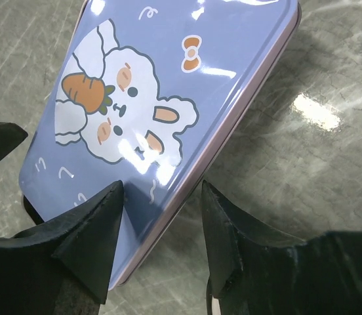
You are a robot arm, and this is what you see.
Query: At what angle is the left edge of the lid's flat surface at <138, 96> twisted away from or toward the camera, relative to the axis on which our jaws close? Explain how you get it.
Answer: Normal (right, down, forward): x=-0.45, y=0.01, z=-0.90
Line between the fingertips: x=1.00, y=0.00, z=0.03
Result: 28° away from the camera
